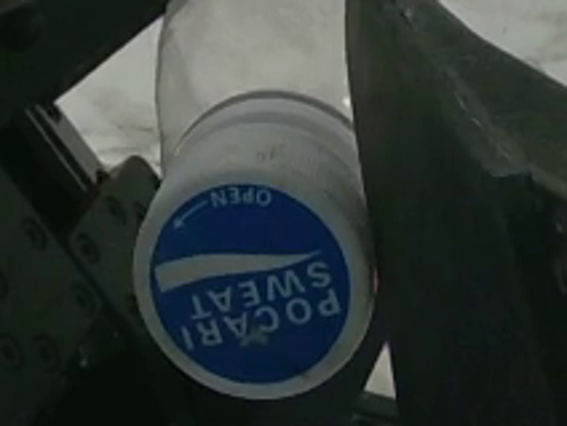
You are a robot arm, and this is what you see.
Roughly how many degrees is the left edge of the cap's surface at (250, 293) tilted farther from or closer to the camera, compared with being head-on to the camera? 13° farther from the camera
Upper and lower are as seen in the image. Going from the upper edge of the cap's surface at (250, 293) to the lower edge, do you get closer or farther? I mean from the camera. farther
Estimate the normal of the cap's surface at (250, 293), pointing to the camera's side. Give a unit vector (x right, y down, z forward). x=-0.17, y=0.45, z=-0.88
